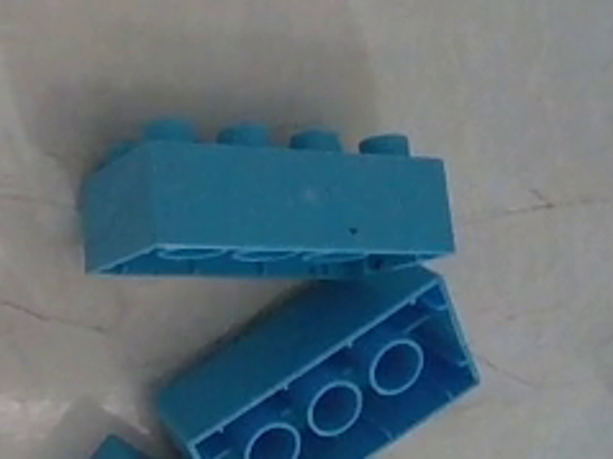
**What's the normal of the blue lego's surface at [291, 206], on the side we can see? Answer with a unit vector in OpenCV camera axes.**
(0.56, -0.15, -0.81)

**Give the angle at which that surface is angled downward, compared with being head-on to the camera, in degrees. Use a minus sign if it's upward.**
-12

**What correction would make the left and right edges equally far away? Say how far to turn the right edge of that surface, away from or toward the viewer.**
turn it 34 degrees toward the viewer

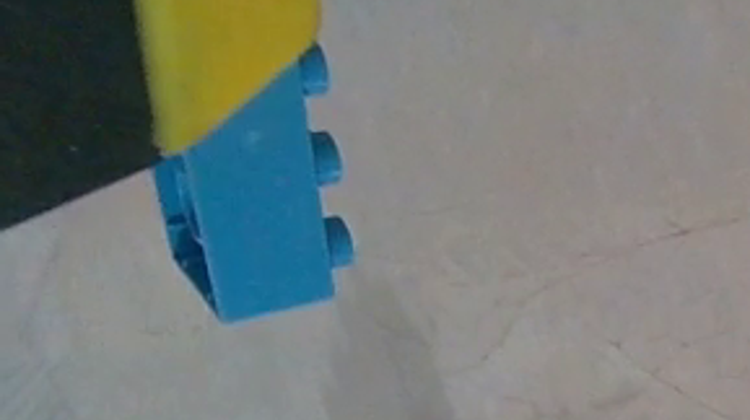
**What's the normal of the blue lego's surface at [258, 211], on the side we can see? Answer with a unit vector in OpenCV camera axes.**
(0.03, 0.21, -0.98)

